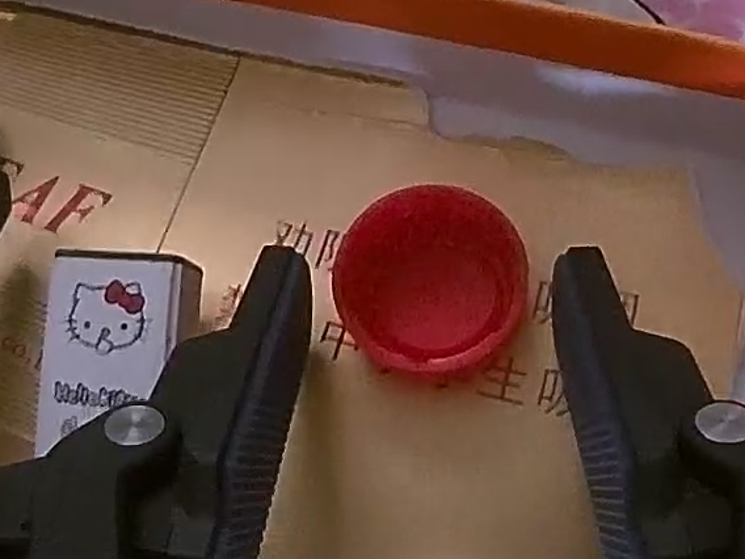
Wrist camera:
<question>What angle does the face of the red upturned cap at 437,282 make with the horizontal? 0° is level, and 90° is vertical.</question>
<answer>26 deg.</answer>
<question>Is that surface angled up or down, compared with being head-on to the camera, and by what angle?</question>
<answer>Down by 11 deg.</answer>
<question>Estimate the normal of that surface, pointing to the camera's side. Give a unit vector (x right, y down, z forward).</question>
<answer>[-0.12, 0.18, -0.98]</answer>
